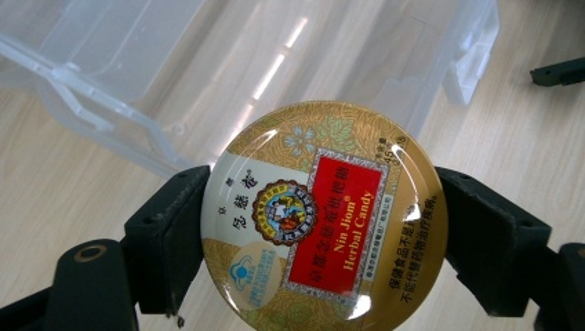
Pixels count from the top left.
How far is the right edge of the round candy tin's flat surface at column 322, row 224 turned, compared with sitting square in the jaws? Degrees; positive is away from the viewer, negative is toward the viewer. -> -1
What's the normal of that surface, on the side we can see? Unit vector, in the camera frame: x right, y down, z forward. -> (-0.02, -0.03, -1.00)
